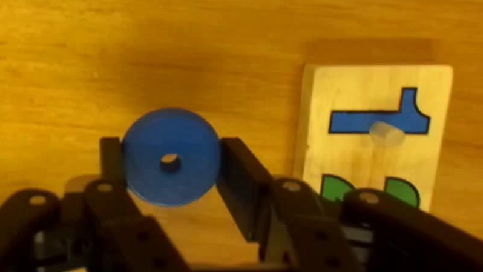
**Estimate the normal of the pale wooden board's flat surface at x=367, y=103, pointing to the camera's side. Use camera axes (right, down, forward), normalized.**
[0.13, 0.25, -0.96]

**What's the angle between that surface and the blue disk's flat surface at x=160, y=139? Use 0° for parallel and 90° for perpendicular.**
11 degrees

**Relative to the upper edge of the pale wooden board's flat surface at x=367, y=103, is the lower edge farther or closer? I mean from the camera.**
farther

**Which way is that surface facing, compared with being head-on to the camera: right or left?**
right

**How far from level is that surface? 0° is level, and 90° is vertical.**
7 degrees

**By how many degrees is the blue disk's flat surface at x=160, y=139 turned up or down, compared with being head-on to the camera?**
6 degrees down

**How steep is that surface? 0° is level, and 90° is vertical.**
11 degrees

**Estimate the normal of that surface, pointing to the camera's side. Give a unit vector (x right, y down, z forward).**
[0.25, 0.10, -0.96]

